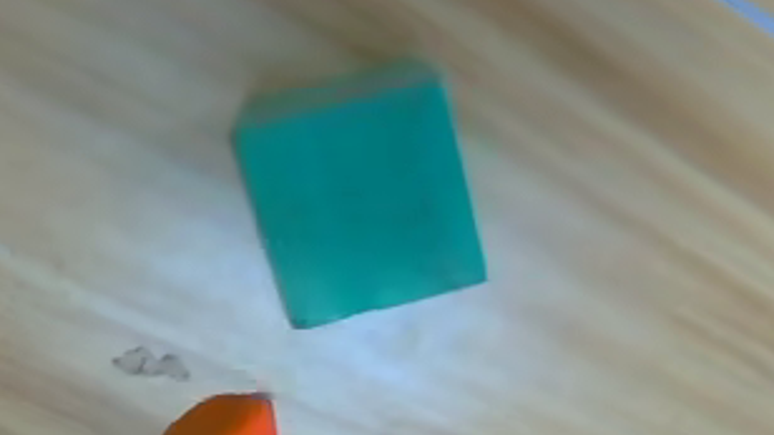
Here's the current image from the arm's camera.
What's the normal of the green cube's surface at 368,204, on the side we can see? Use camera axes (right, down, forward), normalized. (0.06, 0.23, -0.97)
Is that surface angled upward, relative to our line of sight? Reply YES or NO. NO
